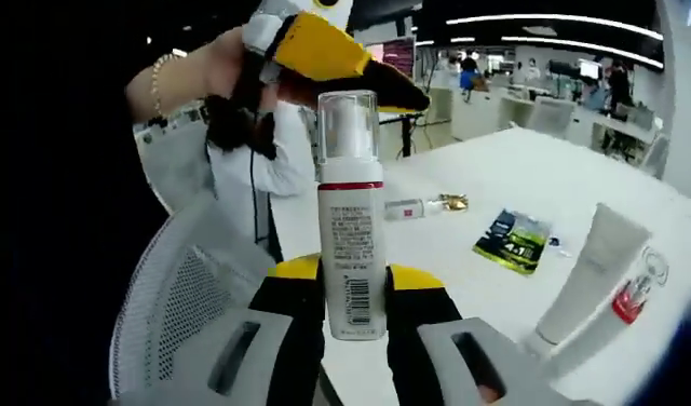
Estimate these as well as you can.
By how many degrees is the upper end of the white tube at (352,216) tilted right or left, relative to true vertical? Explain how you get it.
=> Ends: upper (349,91); lower (356,340)
Axis, lower to upper (right, down, forward): x=-0.03, y=-0.99, z=-0.15
Up: x=-0.10, y=-0.84, z=-0.54
Result: 6 degrees right
